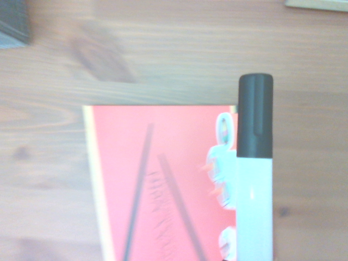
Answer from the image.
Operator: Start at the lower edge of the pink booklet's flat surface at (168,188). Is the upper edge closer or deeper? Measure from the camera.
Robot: Closer
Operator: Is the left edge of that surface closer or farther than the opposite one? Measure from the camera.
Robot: Farther
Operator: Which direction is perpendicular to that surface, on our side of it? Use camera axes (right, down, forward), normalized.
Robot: x=-0.12, y=0.14, z=-0.98
